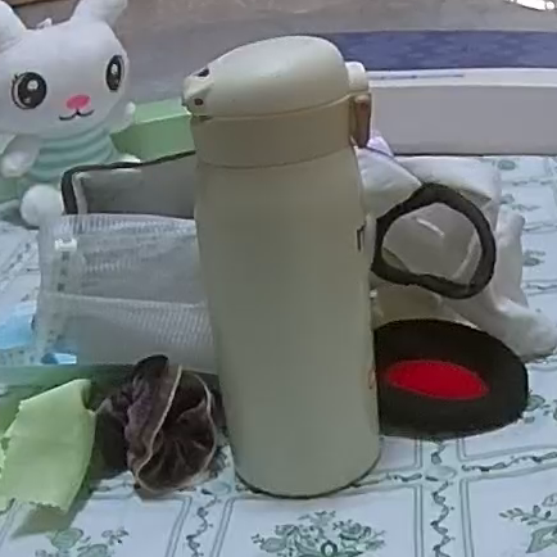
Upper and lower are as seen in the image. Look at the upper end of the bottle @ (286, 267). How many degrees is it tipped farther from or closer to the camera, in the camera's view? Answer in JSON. {"direction": "closer", "degrees": 23}
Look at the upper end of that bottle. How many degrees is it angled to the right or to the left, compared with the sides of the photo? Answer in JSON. {"direction": "left", "degrees": 5}
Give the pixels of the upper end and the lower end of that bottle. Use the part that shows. (269, 39) and (309, 496)
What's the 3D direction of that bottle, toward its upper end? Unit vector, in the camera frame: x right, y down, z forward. [-0.09, -0.92, -0.37]
